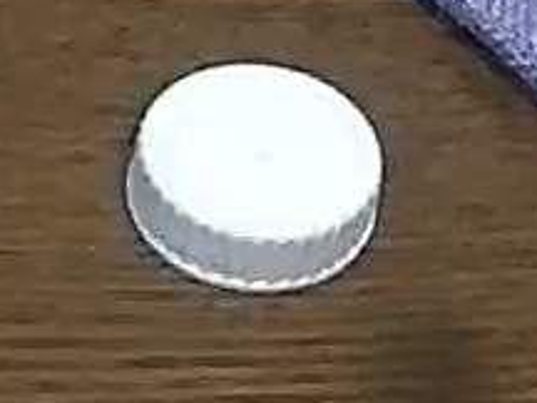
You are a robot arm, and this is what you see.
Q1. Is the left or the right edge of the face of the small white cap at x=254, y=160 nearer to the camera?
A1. the left edge

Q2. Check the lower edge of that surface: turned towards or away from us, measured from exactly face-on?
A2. towards us

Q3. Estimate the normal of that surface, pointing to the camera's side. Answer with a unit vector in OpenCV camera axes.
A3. [0.16, -0.64, -0.75]

